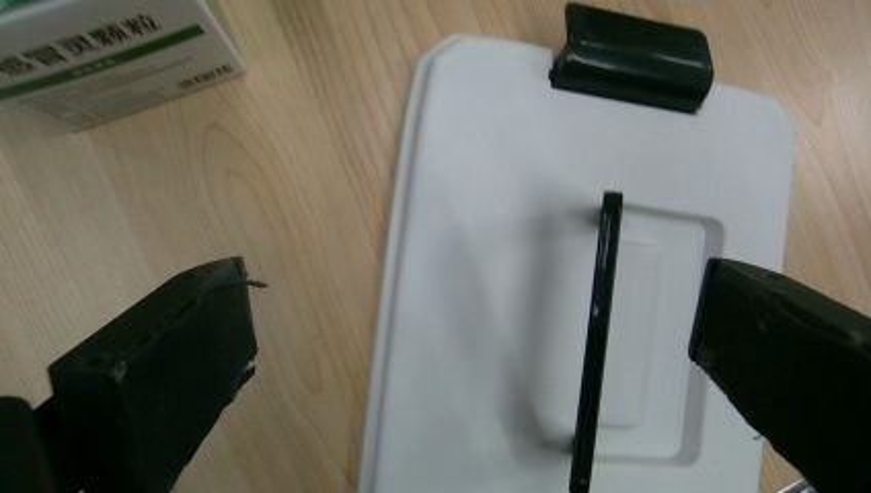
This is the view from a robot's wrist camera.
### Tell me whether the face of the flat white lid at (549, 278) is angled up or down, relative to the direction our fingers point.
up

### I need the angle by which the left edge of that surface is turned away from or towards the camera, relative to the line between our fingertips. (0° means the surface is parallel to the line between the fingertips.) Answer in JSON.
{"direction": "towards", "degrees": 9}

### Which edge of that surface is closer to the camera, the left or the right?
the left edge

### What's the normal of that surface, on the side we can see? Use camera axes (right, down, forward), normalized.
(0.17, 0.01, -0.99)

